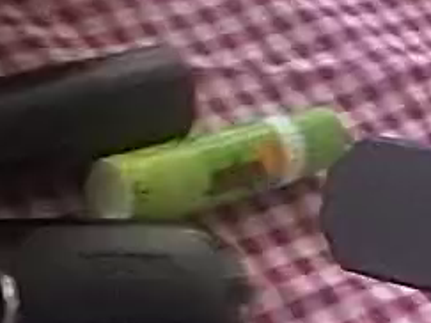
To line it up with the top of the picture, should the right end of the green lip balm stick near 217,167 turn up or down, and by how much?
turn it down by 16 degrees
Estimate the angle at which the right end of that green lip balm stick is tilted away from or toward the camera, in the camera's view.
away from the camera by 39 degrees
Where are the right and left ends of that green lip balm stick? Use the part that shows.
351,129 and 82,204
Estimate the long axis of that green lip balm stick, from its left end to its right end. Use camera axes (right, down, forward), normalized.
[0.75, -0.19, 0.63]
